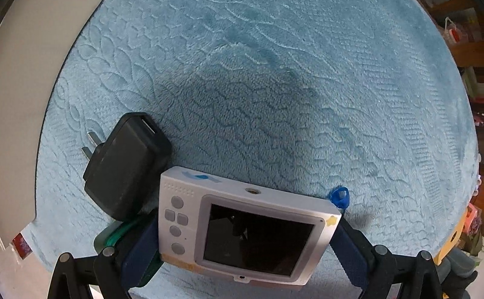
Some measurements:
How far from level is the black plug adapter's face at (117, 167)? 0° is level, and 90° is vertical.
6 degrees
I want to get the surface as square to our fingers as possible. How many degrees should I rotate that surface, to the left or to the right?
Turn it 1 degree to the left
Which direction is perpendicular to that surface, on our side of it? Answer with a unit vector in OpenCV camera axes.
[0.00, 0.07, -1.00]
